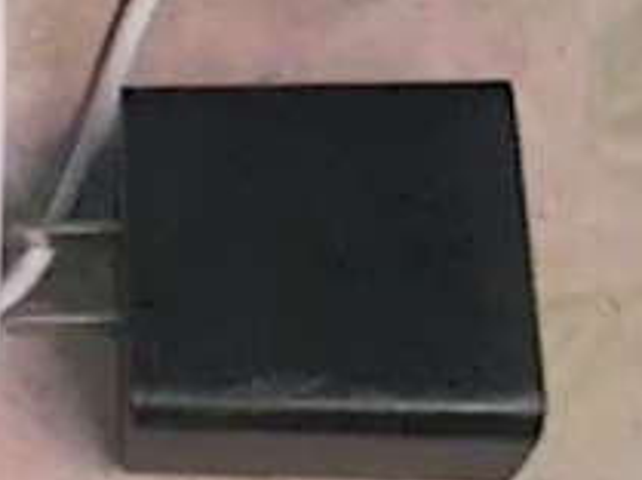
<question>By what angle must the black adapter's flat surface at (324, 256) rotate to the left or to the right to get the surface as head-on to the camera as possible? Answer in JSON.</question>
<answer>{"turn": "left", "degrees": 7}</answer>
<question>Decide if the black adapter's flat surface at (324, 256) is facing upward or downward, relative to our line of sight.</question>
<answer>Up.</answer>
